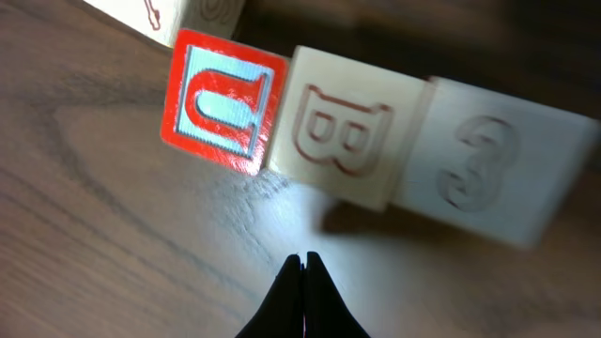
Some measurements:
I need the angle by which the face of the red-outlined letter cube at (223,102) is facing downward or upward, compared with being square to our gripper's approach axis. Up by 11 deg.
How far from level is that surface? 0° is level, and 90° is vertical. 1 deg.
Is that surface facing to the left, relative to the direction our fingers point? Yes.
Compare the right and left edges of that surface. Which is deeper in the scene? Left.
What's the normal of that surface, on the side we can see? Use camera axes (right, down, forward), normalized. (-0.26, 0.23, -0.94)
